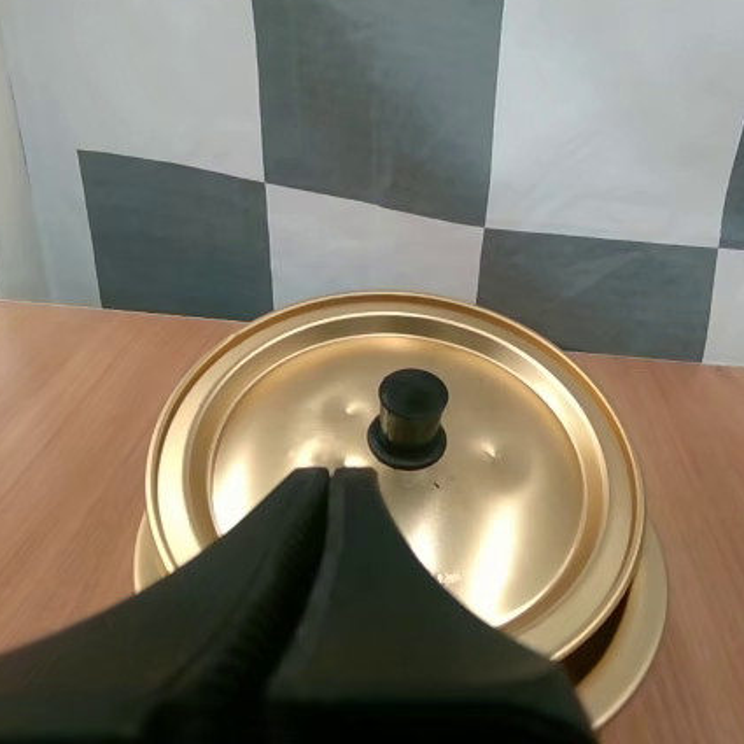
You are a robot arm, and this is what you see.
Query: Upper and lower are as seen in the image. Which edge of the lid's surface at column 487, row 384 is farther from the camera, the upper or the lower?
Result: The upper edge
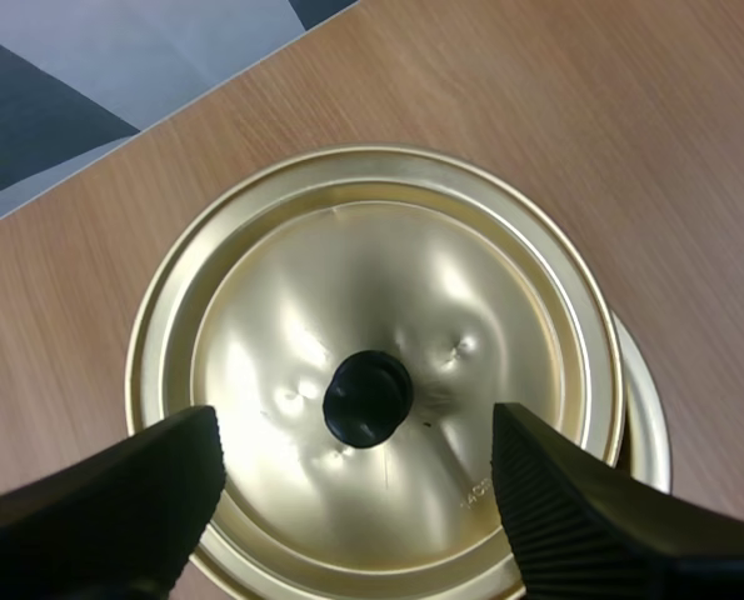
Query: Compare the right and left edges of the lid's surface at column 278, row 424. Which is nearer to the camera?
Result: The right edge
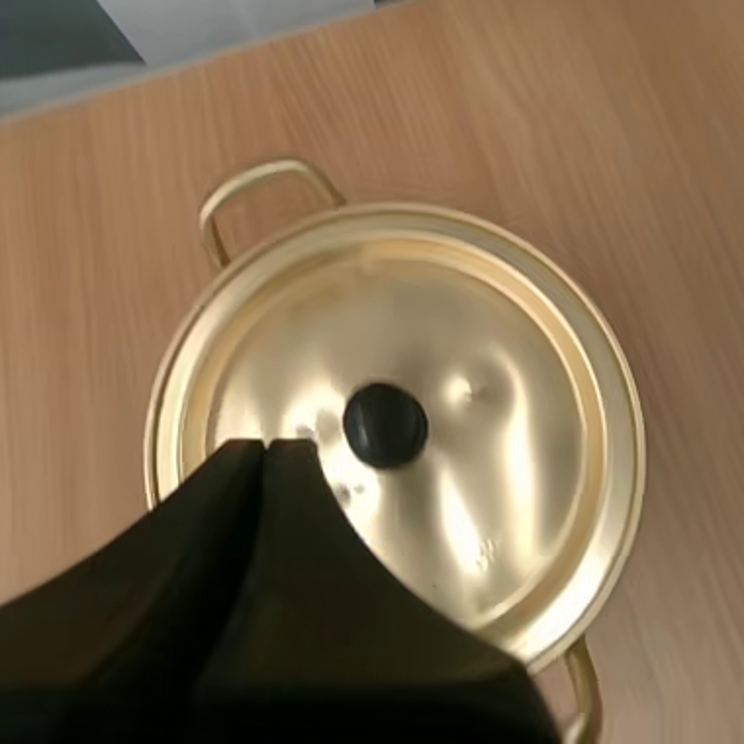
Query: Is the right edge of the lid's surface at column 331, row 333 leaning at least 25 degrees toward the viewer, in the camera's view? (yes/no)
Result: No
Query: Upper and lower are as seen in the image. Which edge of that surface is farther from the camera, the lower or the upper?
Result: The upper edge
